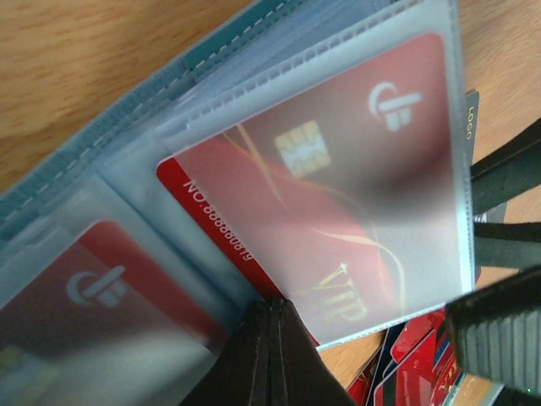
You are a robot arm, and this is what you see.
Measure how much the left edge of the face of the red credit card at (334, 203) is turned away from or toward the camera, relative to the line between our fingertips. toward by 11°
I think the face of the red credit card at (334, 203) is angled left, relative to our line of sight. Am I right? no
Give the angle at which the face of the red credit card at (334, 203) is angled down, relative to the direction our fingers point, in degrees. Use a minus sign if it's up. 10
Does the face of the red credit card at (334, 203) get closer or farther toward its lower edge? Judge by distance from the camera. farther
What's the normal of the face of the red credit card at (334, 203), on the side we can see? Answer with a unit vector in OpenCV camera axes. [0.17, 0.59, -0.79]
